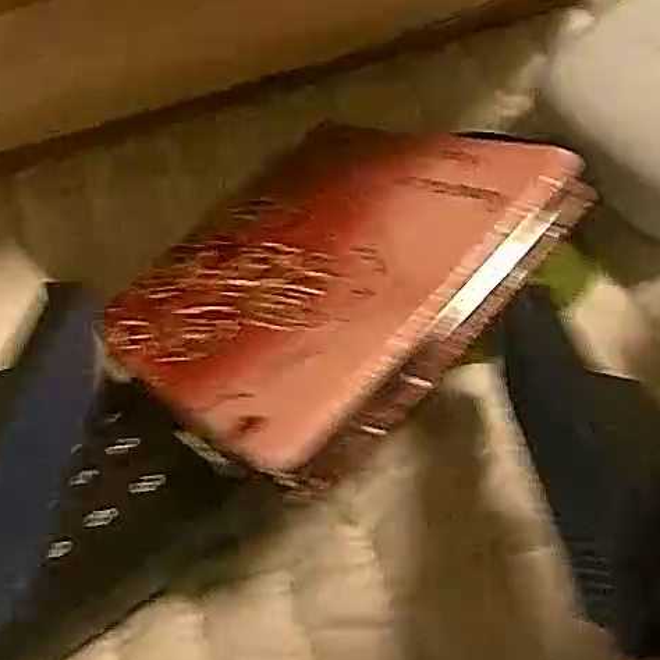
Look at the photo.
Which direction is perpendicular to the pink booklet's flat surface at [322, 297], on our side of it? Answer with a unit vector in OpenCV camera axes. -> [-0.42, -0.68, -0.60]
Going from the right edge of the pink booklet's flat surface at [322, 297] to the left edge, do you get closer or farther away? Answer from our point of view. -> farther away
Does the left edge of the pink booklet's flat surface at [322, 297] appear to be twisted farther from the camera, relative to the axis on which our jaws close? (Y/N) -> Y
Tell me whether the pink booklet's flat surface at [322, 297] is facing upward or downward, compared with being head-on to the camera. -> up
